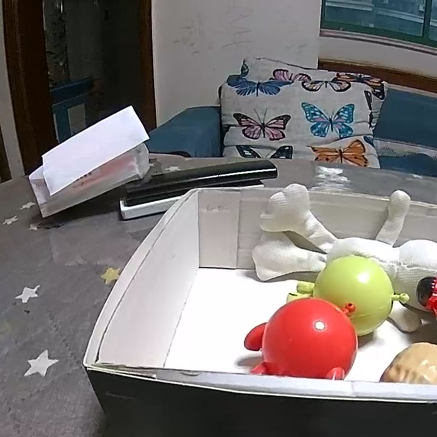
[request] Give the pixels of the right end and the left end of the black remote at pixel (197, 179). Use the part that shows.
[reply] (277, 168) and (119, 195)
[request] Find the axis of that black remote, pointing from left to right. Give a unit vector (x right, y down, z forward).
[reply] (0.97, -0.17, 0.18)
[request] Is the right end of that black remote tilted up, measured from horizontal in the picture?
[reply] Yes.
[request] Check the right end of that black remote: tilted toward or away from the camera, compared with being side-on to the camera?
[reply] Away.
